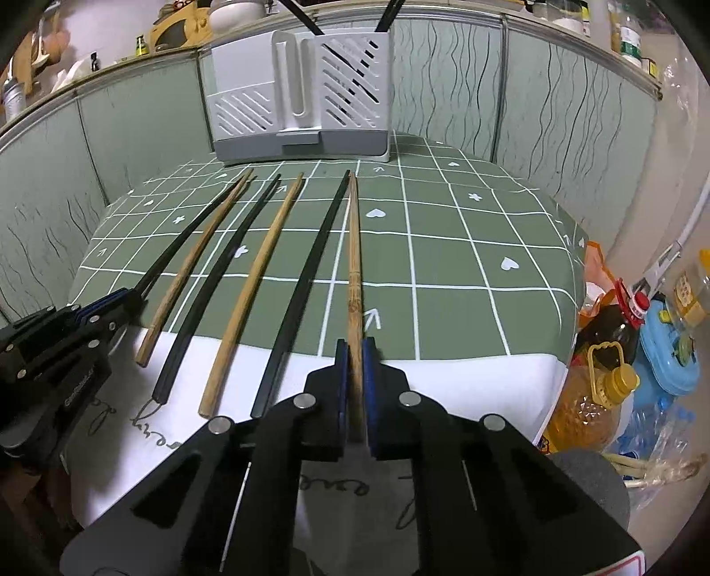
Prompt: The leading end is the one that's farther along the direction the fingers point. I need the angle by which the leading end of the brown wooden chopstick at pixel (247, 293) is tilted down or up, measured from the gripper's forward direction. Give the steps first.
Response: Ends: upper (303, 173); lower (206, 418)
Axis, lower to upper (right, down, forward): x=0.06, y=-0.74, z=0.67
Fingers: x=-0.01, y=-0.27, z=0.96
Result: 32 degrees up

